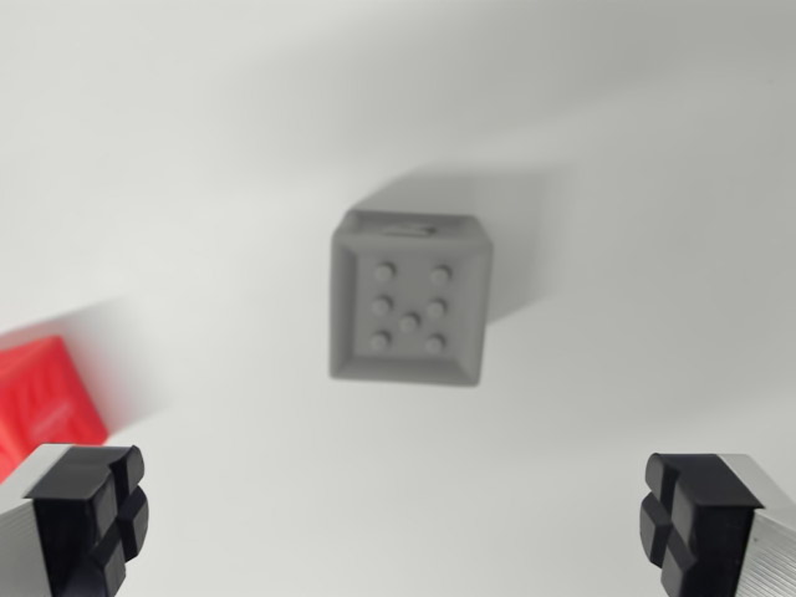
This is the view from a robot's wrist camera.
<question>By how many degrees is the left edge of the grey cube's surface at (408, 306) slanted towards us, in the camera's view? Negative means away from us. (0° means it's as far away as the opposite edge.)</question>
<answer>2</answer>
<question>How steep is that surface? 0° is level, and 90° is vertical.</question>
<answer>2 deg</answer>
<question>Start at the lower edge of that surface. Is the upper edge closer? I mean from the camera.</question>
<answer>Yes</answer>
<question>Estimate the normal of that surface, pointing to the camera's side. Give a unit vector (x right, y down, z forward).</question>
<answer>x=0.01, y=0.31, z=-0.95</answer>
